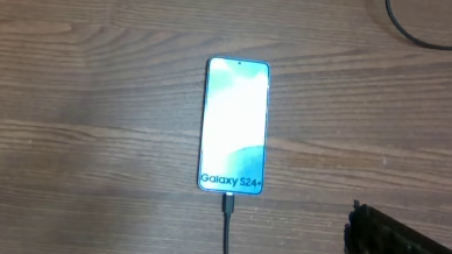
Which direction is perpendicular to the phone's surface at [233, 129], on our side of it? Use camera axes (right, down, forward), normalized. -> (0.24, -0.06, -0.97)
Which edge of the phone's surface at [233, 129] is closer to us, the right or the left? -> Left.
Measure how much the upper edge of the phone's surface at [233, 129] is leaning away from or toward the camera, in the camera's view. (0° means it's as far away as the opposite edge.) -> Away by 3°.
